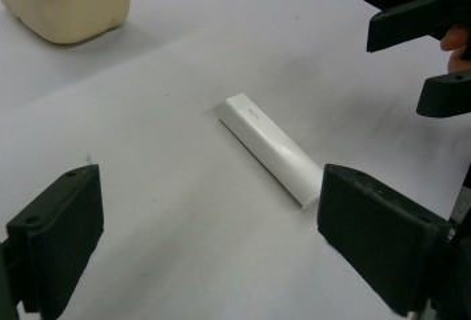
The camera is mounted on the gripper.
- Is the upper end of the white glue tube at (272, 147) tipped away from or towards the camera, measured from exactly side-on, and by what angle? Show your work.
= Ends: upper (227, 101); lower (320, 196)
Axis, lower to upper (right, down, forward): [-0.62, -0.71, 0.32]
Result: Away from the camera by 17 degrees.
